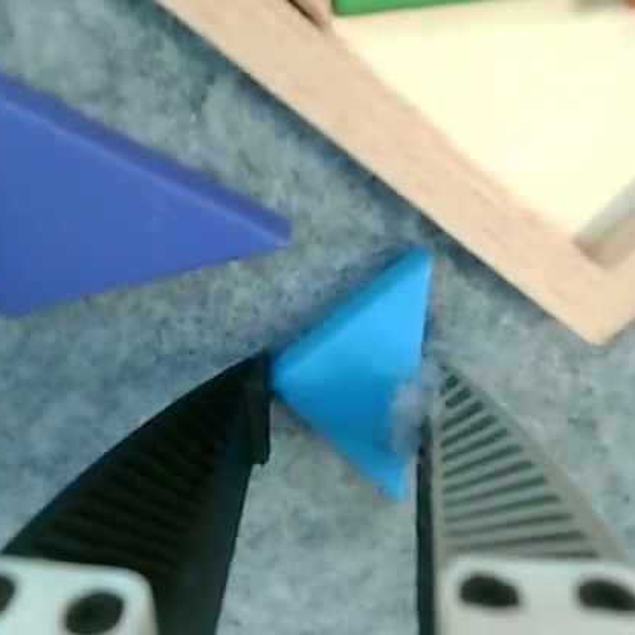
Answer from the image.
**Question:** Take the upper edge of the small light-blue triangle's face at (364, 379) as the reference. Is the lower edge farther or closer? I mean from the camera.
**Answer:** Farther.

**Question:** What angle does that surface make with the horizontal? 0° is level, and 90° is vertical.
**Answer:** 1 degree.

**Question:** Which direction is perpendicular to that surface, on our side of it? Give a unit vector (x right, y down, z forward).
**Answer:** x=-0.02, y=0.52, z=-0.86

